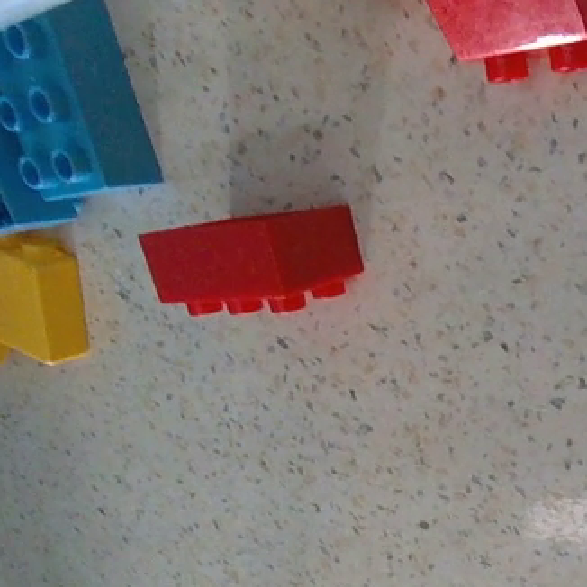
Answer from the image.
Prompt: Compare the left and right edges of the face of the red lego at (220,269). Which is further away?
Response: the left edge

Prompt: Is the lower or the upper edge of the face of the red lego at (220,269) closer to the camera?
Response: the upper edge

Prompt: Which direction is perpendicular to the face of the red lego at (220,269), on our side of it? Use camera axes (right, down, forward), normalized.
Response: (-0.68, 0.23, -0.70)

